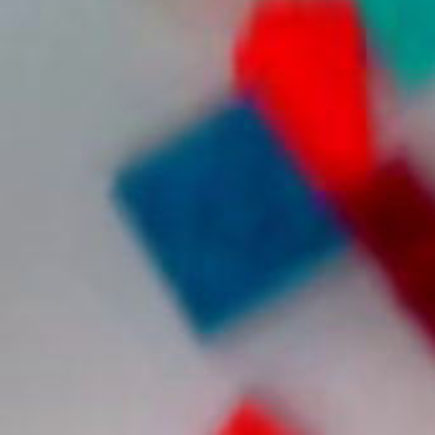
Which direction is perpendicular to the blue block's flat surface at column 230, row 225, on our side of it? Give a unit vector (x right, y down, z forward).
[-0.06, -0.17, -0.98]
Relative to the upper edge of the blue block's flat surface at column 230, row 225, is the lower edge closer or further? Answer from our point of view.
Closer.
